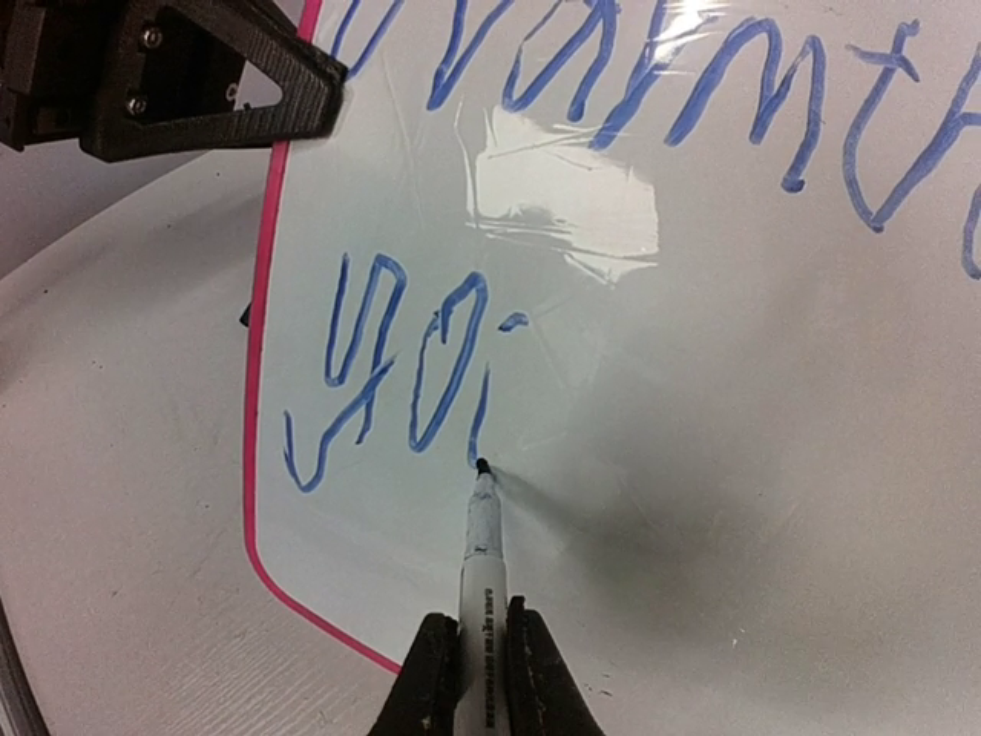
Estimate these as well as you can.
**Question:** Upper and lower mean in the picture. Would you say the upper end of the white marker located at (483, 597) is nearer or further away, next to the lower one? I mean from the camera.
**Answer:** further away

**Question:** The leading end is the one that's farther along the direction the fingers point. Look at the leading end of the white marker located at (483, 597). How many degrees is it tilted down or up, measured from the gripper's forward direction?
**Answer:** 6° down

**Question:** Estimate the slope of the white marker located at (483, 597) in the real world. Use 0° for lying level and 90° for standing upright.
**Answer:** 33°

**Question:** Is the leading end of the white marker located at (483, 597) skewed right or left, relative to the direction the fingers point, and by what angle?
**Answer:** 1° right

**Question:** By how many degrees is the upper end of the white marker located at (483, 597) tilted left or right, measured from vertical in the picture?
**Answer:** 1° right

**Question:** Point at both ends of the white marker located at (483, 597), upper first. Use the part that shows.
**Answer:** (485, 459) and (480, 735)

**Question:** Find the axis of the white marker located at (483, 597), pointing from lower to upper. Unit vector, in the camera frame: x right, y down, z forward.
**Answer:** x=0.00, y=-0.35, z=0.94

